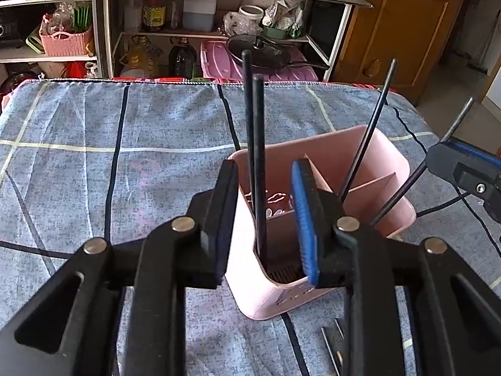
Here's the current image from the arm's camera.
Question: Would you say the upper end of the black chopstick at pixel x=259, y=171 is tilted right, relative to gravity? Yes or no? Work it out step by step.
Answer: Ends: upper x=257, y=76; lower x=261, y=266
Axis, lower to upper (right, down, forward): (-0.03, -0.72, -0.70)
Up: (0.15, -0.58, -0.80)
Result: no

